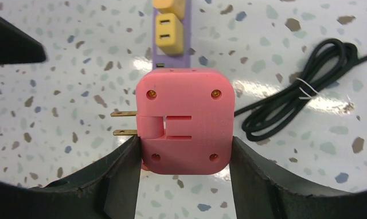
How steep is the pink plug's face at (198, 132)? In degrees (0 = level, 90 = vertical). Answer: 24°
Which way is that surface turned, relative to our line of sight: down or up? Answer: down
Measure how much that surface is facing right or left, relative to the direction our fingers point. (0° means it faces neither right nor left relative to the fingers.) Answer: 2° left
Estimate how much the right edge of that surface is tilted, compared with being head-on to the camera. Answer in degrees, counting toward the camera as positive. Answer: 0
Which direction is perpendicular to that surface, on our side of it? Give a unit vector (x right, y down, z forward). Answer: (-0.06, 0.32, -0.94)
